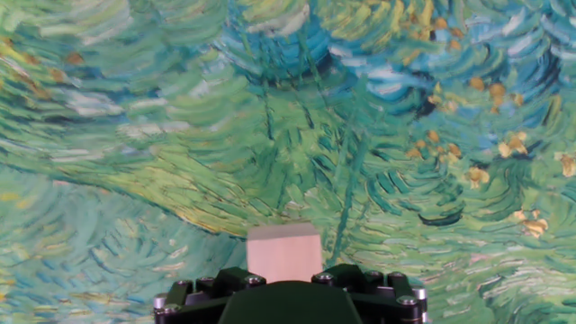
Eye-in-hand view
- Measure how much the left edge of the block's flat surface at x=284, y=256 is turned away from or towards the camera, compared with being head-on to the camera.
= 3° towards the camera.
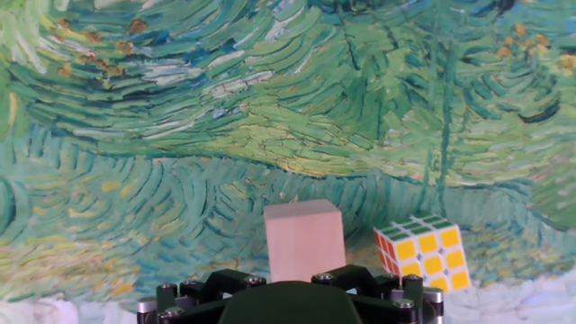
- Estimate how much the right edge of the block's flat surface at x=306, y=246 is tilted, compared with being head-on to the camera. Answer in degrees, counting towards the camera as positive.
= -6
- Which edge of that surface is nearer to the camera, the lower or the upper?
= The upper edge.
